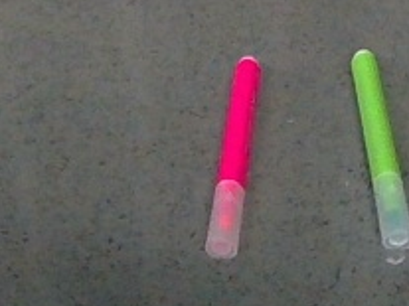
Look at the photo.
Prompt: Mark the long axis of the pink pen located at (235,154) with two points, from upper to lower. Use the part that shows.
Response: (250,56) and (219,258)

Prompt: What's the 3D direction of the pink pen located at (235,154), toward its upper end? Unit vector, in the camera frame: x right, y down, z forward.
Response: [0.15, -0.72, 0.67]

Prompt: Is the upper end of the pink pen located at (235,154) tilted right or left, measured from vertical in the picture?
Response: Right

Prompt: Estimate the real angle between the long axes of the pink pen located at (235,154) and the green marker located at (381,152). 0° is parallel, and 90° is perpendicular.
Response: 6°

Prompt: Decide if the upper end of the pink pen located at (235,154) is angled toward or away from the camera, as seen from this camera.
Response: Away from the camera

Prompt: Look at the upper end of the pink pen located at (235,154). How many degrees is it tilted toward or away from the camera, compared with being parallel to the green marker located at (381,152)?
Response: 1° toward the camera

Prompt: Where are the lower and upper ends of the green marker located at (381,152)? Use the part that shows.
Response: (403,262) and (361,50)

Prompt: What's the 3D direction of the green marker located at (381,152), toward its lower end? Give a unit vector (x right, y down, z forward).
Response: [-0.04, 0.73, -0.68]

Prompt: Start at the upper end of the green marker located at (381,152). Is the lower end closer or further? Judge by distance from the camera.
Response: Closer

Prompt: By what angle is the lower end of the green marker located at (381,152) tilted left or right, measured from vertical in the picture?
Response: 11° right

